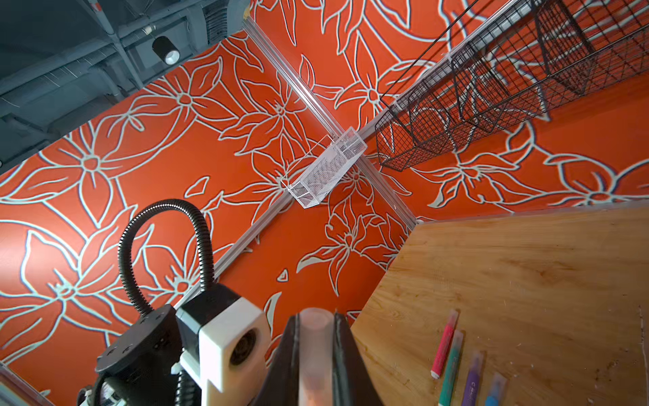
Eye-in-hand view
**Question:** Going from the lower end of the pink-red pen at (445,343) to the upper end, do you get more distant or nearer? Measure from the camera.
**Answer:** More distant

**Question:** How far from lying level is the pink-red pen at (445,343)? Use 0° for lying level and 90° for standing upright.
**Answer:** 3°

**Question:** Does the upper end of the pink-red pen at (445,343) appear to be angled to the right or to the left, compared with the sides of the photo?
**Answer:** Right

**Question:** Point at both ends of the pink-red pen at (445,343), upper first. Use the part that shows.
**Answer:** (455,310) and (434,378)

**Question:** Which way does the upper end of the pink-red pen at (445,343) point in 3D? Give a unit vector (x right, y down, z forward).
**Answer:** x=0.59, y=-0.61, z=0.53

